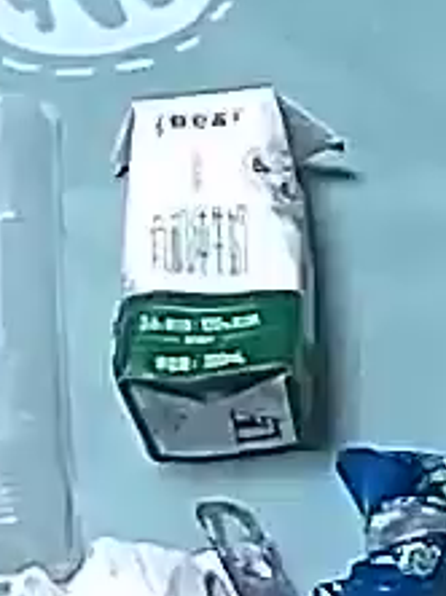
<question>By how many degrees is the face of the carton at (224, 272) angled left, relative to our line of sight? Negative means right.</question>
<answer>3</answer>
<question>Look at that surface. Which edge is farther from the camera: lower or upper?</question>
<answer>upper</answer>
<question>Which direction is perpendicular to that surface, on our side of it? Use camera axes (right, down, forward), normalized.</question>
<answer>[-0.05, -0.55, -0.84]</answer>
